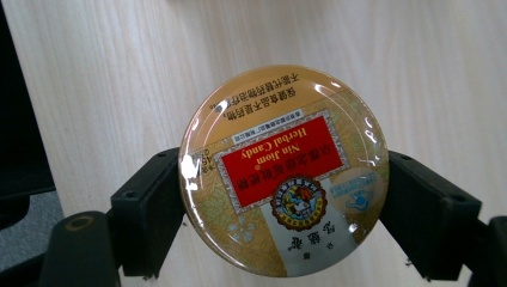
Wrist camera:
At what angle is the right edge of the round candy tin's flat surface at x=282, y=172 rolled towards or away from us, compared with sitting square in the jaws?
away by 2°
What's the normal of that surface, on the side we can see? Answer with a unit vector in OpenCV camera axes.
[0.04, -0.02, -1.00]
